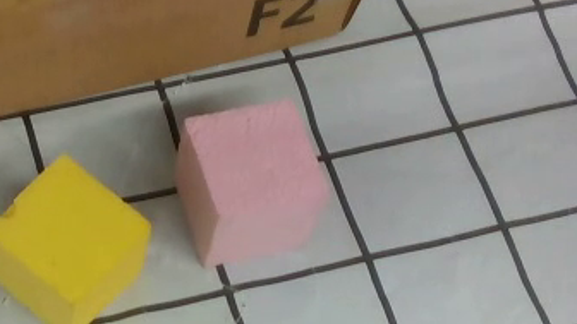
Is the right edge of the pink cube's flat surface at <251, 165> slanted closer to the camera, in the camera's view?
no
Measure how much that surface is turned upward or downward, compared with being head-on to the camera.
up by 31°
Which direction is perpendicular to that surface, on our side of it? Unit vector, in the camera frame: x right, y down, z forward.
[0.21, -0.52, -0.83]
